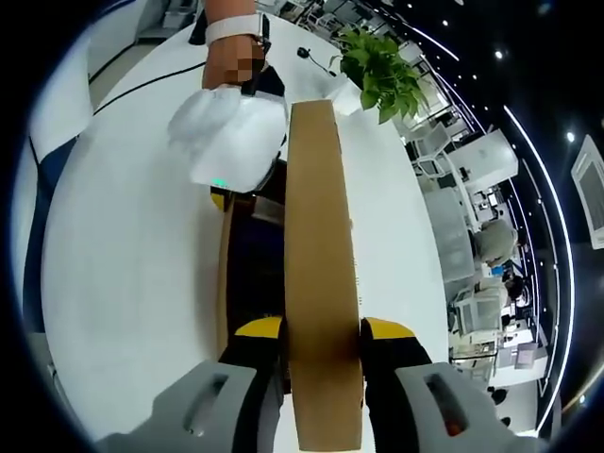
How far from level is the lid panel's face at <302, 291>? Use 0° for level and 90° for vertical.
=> 42°
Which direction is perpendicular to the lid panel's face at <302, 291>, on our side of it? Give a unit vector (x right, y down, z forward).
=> x=-0.15, y=-0.43, z=-0.89
